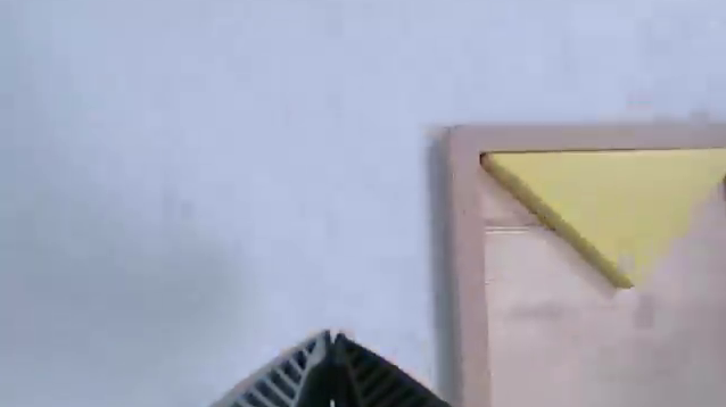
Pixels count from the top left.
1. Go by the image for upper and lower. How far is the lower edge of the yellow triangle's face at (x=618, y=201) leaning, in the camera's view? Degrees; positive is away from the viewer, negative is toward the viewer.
-11
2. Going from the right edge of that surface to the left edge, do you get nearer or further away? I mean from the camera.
Nearer.
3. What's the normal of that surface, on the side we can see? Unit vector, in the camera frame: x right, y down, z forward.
x=0.13, y=-0.16, z=-0.98
